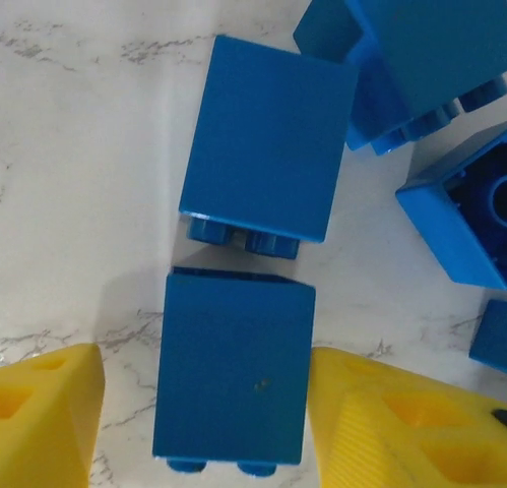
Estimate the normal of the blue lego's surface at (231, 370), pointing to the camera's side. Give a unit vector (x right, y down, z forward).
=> [0.16, -0.02, -0.99]
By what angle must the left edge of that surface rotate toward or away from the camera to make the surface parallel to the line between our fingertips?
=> Turn it away from the camera by 3 deg.
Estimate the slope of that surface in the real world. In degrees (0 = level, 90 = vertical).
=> 2 deg.
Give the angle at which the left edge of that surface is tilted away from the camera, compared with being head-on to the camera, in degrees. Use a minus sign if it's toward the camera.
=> -6
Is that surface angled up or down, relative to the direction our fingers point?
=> Up.
